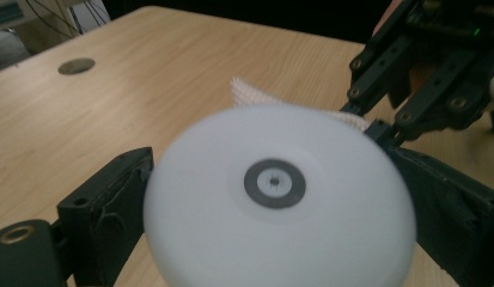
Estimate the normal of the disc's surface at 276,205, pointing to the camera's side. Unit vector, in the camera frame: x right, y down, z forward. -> x=-0.03, y=-0.65, z=-0.76
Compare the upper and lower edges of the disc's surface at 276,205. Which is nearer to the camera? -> the lower edge
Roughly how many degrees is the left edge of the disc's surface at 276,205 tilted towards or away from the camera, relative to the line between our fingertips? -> 3° away from the camera
